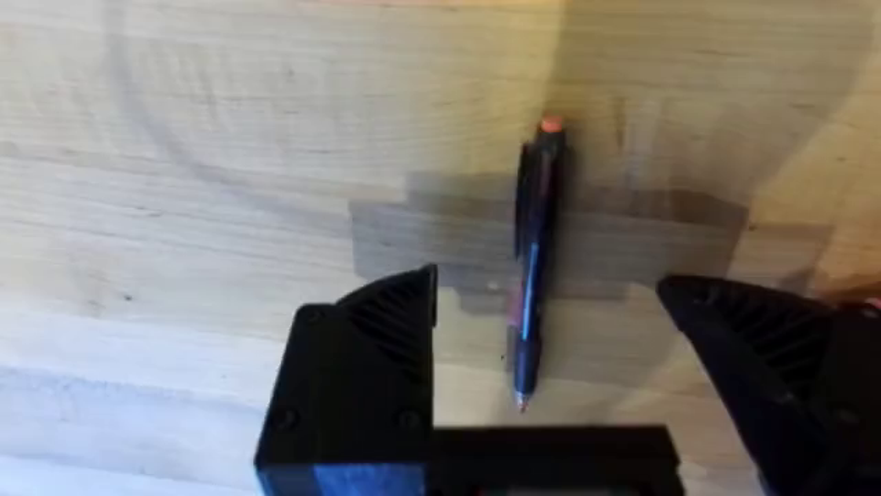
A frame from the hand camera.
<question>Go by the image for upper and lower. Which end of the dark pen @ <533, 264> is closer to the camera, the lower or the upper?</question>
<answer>The upper end</answer>
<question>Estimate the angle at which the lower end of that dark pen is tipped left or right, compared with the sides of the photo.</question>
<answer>Left by 4°</answer>
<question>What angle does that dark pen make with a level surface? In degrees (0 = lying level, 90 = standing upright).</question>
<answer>0°</answer>
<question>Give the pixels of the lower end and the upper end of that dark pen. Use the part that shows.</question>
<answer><523, 411> and <543, 117></answer>
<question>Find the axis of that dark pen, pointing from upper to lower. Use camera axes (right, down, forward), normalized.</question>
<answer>x=0.04, y=0.85, z=0.52</answer>
